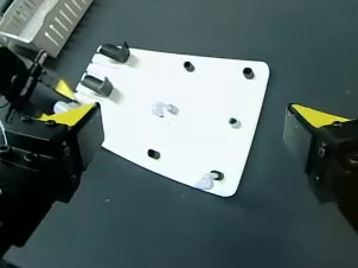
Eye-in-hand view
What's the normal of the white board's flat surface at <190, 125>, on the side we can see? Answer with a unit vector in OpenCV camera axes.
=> (-0.44, -0.26, -0.86)
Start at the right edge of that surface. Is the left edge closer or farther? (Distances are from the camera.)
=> farther
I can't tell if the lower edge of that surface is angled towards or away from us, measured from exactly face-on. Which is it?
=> towards us
